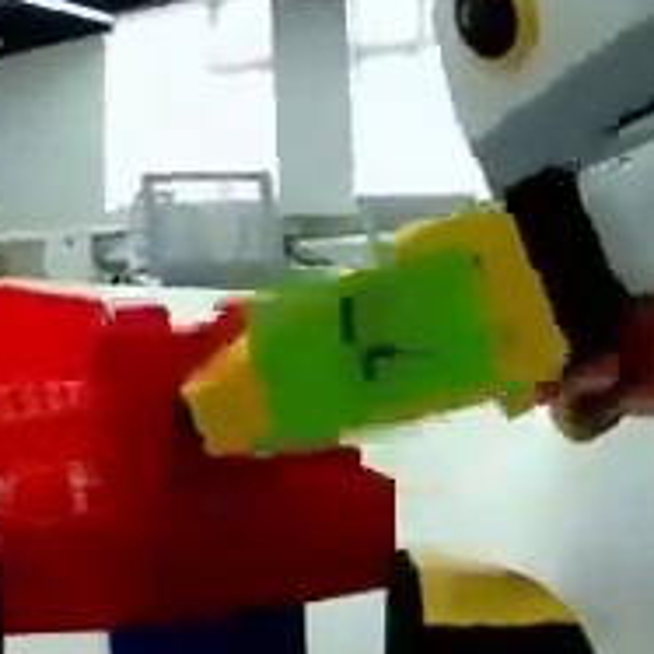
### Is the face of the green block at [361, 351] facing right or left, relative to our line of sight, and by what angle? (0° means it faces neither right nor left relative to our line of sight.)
Right by 13 deg

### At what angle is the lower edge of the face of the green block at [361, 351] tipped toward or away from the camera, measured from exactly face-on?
Toward by 4 deg

